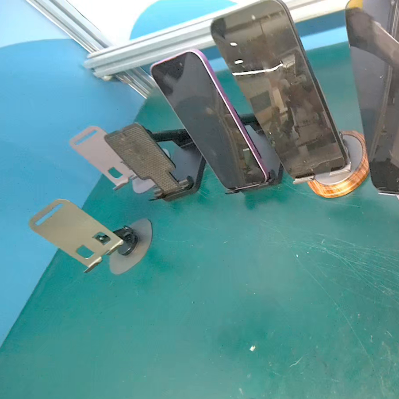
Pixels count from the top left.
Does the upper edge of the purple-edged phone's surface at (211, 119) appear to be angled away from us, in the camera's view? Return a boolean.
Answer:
false
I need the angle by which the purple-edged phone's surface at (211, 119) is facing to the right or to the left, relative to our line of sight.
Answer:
to the left by 35°
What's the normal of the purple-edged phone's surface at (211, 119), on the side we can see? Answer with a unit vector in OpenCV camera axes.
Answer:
[-0.54, 0.53, -0.65]
